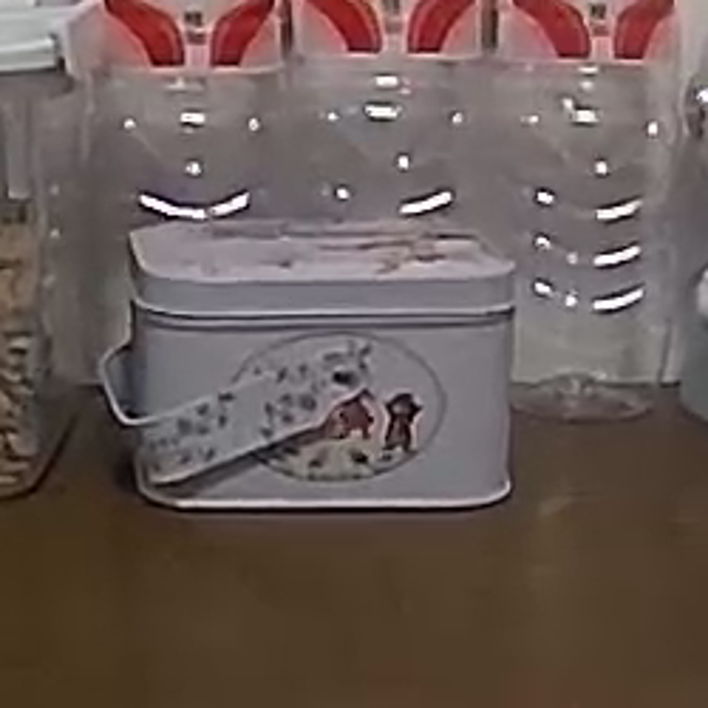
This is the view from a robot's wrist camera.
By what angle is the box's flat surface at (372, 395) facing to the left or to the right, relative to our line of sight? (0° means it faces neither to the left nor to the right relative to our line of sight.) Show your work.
Normal (right, down, forward): x=0.20, y=0.17, z=-0.96
Result: Right by 12°

